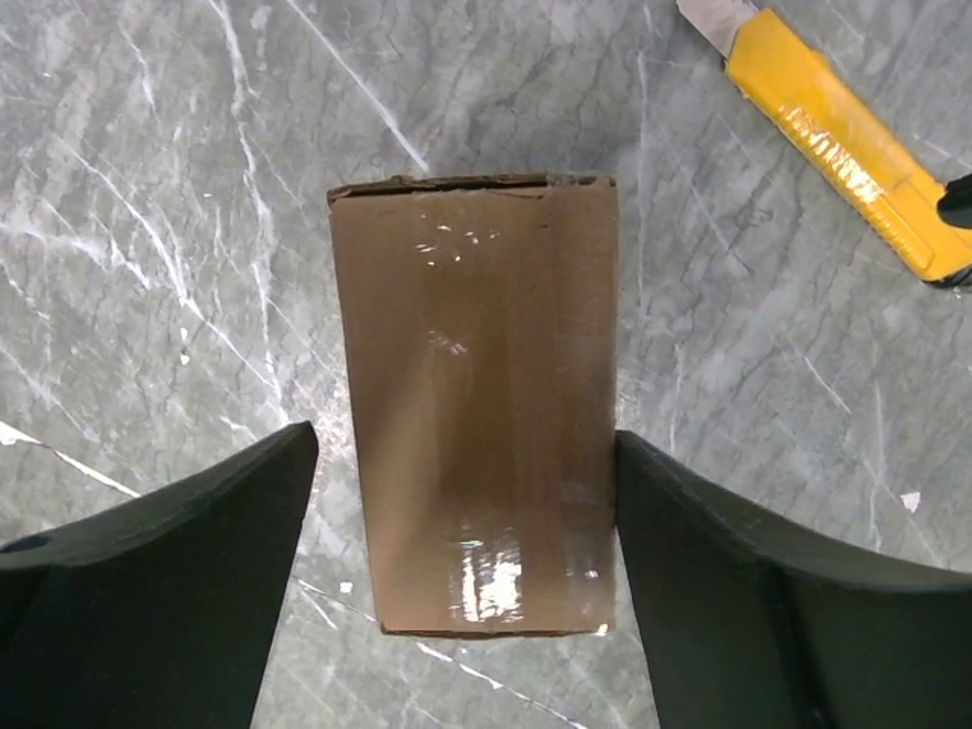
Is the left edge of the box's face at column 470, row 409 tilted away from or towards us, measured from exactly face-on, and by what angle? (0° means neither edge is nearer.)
5 degrees away from us
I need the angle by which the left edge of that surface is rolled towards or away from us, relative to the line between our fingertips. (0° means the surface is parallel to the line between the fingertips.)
3 degrees away from us
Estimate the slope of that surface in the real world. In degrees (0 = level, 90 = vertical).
1 degree
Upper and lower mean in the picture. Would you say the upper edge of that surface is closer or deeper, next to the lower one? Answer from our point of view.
closer
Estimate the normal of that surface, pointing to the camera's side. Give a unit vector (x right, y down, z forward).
(-0.06, 0.25, -0.97)
